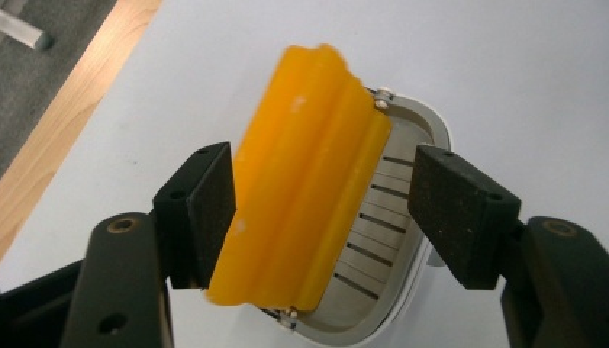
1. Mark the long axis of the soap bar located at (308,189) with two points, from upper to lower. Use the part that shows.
(364,61) and (251,320)
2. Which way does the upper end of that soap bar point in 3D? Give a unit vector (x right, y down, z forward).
x=0.40, y=-0.91, z=0.06
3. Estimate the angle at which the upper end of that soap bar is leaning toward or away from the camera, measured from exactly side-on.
Away by 2°
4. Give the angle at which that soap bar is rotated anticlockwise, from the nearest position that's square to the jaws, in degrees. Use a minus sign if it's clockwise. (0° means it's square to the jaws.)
-25
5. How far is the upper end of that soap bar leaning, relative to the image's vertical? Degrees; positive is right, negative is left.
24
